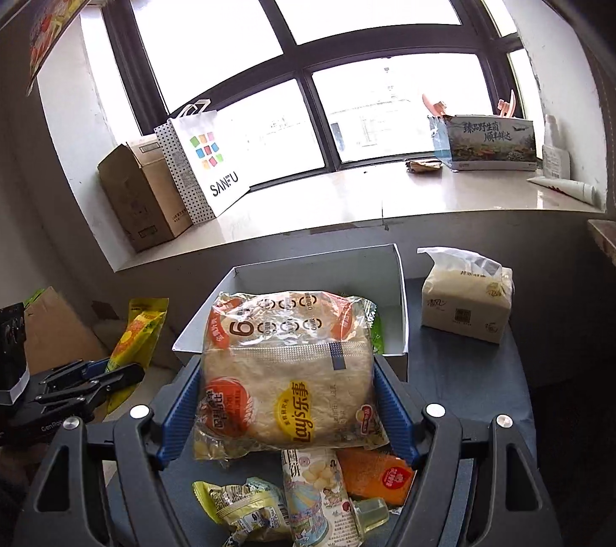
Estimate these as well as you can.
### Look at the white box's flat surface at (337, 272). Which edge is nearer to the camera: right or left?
The right edge

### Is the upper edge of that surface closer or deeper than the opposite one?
Closer

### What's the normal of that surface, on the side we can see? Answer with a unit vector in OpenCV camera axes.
x=-0.24, y=0.46, z=-0.85

